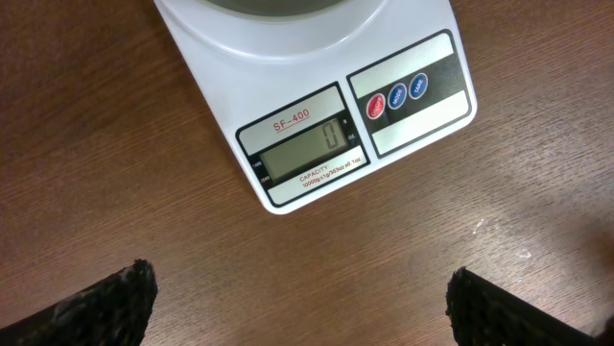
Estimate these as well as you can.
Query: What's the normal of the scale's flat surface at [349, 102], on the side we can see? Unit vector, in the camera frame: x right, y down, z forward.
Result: [0.12, 0.25, -0.96]
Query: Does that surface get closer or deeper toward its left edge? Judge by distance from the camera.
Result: closer
